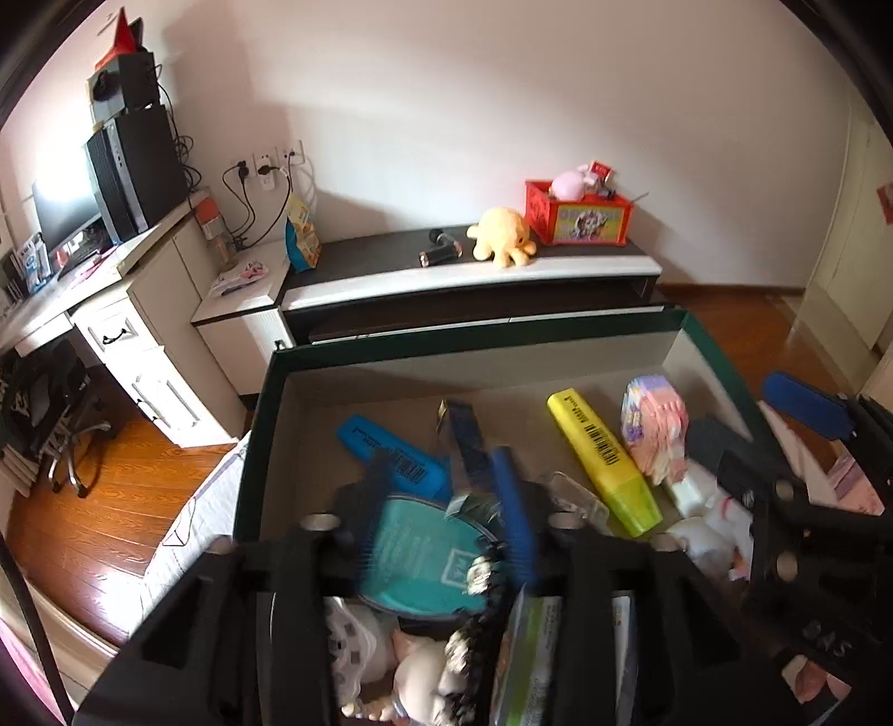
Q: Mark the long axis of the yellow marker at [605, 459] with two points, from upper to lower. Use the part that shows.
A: [559, 389] and [648, 530]
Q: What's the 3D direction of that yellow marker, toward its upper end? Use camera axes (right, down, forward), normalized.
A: [-0.30, -0.65, 0.70]
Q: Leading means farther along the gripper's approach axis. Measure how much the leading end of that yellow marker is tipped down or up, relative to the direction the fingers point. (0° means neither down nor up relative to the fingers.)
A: 28° up
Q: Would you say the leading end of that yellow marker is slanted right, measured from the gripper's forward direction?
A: no
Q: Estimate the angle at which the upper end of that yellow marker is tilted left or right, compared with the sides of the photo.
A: 32° left
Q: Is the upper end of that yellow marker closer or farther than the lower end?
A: farther
